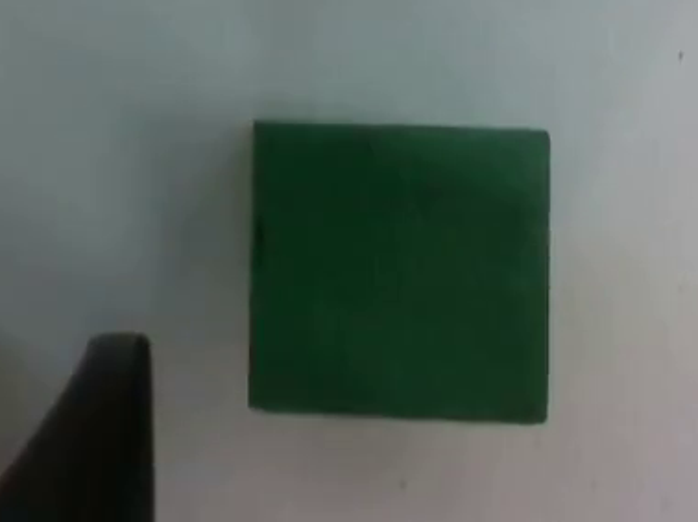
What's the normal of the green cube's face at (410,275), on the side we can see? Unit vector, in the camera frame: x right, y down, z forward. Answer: x=0.06, y=0.12, z=-0.99
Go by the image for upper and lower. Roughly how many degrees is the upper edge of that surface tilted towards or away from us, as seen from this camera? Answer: towards by 8°
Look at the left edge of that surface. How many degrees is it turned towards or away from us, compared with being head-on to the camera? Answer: towards by 6°
